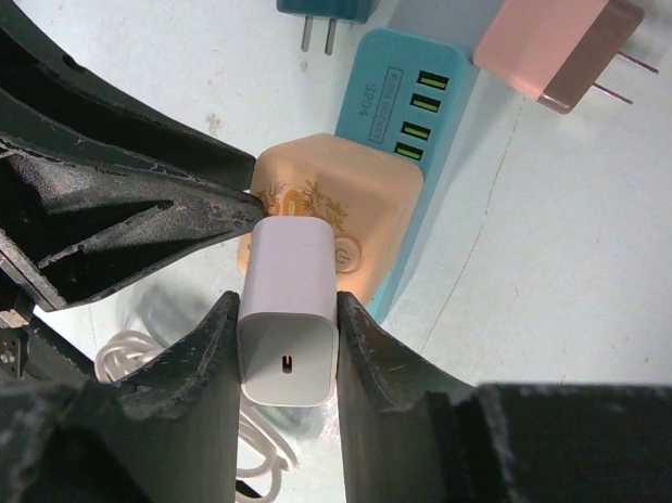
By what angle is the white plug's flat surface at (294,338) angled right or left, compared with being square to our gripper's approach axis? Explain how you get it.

Normal (right, down, forward): [0.04, 0.61, -0.79]
Fingers: [-0.06, -0.78, 0.62]
Result: 2° left

